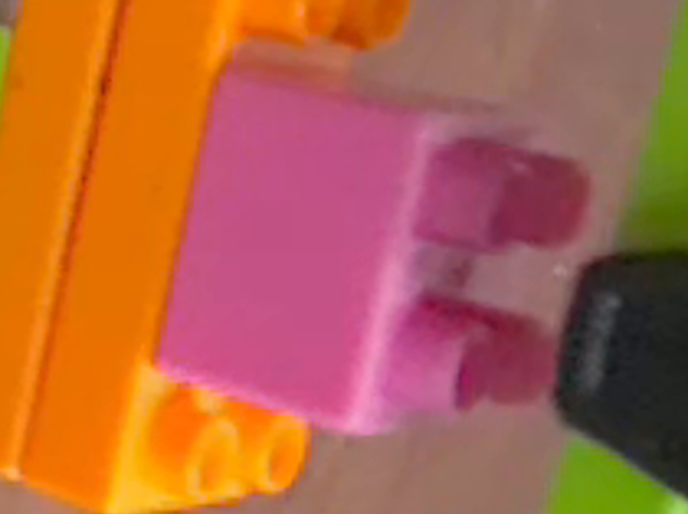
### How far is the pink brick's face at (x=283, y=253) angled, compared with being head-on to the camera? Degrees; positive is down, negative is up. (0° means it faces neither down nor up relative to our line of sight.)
5

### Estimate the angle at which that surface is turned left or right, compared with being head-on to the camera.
7° left

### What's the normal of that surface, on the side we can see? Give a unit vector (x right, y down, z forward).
[-0.11, 0.09, -0.99]

